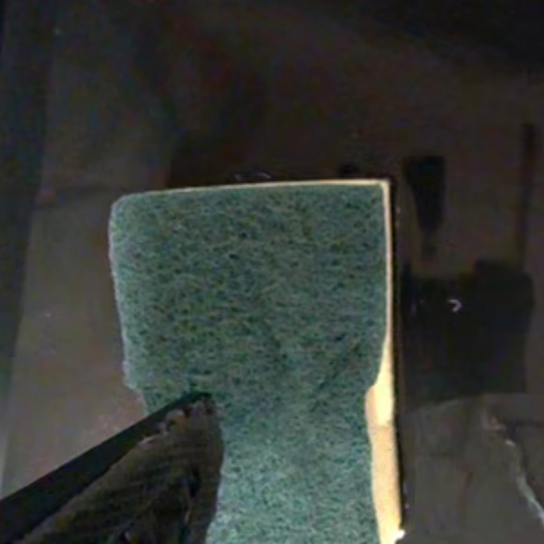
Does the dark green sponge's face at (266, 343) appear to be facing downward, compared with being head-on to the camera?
Yes

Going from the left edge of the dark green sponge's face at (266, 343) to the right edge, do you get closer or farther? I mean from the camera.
Closer

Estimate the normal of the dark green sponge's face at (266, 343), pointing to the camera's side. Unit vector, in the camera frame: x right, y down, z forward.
(-0.22, 0.08, -0.97)

